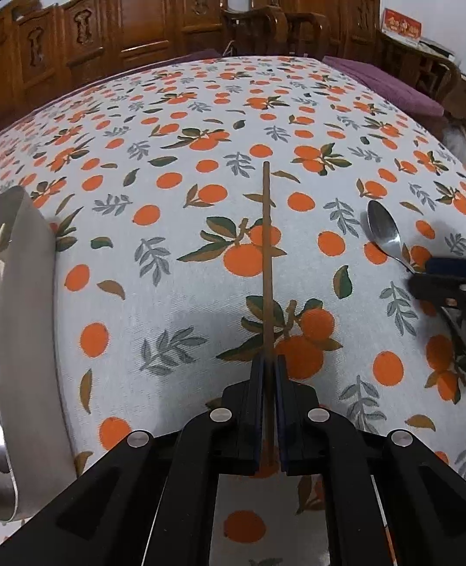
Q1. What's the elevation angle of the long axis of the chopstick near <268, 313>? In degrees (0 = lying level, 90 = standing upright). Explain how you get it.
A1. Ends: upper <265, 161>; lower <271, 465>
Axis, lower to upper (right, down, forward): x=0.05, y=-0.84, z=0.54
Up: x=-0.02, y=-0.48, z=-0.87
Result: 4 degrees

